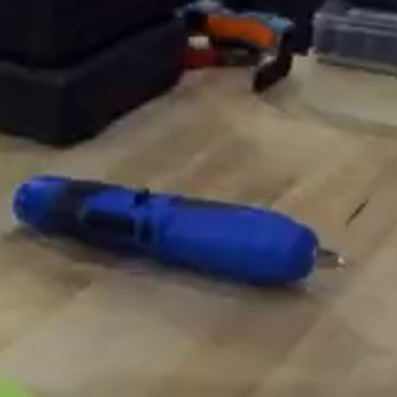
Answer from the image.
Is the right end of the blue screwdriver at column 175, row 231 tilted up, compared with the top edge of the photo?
No
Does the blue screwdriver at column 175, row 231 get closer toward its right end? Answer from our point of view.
Yes
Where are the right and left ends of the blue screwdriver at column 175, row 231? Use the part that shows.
column 339, row 263 and column 15, row 199
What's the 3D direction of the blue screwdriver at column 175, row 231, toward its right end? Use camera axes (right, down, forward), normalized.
[0.93, 0.18, -0.31]
